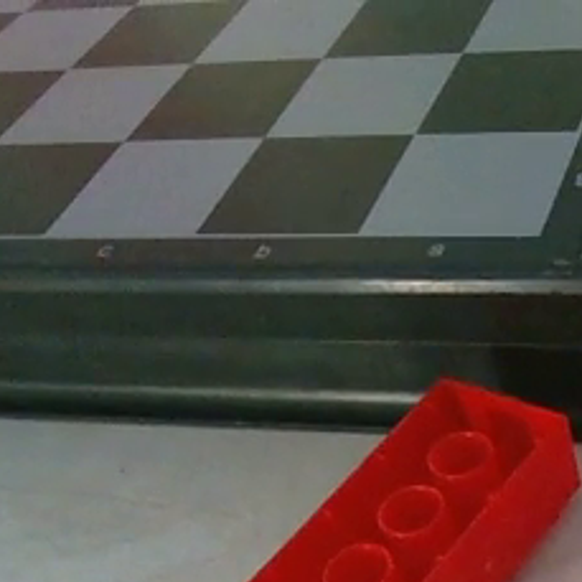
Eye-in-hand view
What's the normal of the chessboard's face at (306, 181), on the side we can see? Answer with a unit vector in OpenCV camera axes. x=-0.33, y=-0.79, z=-0.51
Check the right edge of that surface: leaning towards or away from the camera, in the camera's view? towards
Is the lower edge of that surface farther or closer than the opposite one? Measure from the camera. closer
